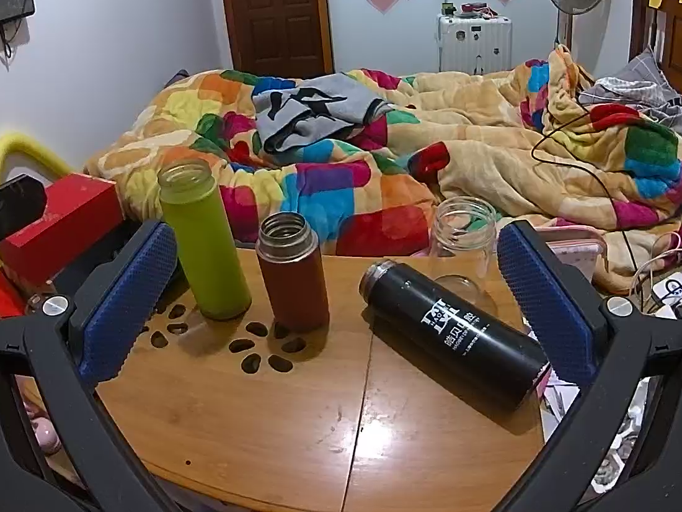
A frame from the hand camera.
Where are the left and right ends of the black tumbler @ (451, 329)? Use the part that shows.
(368, 269) and (537, 384)
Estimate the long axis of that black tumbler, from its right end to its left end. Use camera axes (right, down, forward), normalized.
(-0.60, -0.50, 0.62)
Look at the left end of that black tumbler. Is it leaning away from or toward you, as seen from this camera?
Away.
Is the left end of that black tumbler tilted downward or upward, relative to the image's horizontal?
Up.
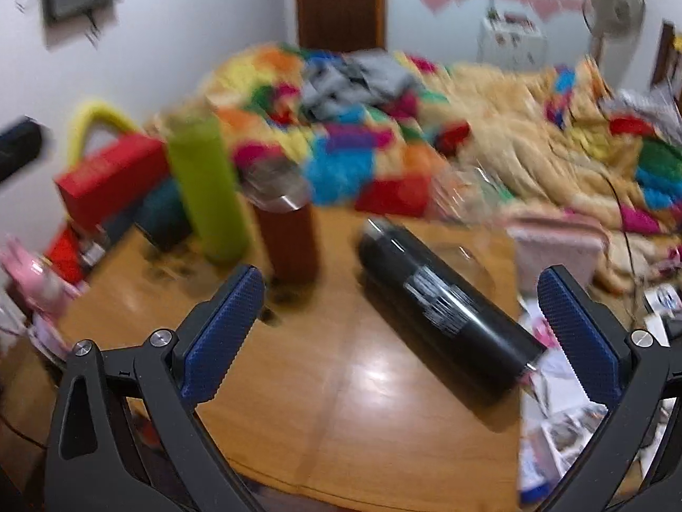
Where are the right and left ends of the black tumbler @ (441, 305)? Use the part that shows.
(522, 380) and (361, 226)
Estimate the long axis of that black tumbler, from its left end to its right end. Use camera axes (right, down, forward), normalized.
(0.49, 0.61, -0.62)
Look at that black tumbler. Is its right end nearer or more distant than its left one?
Nearer.
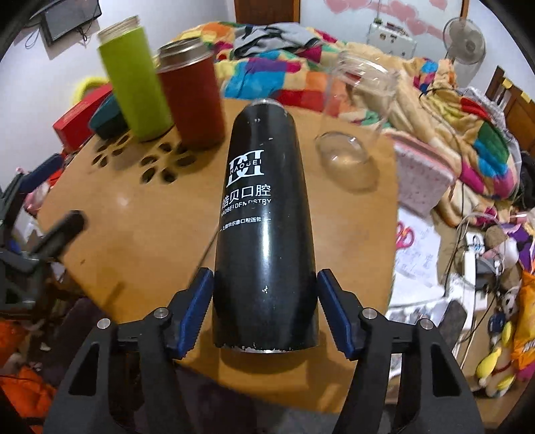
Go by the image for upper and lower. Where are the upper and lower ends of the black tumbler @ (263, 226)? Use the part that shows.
(261, 99) and (265, 352)
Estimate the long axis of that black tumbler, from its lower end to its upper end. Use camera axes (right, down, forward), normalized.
(-0.02, -0.87, 0.49)
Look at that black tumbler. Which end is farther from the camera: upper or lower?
Upper.
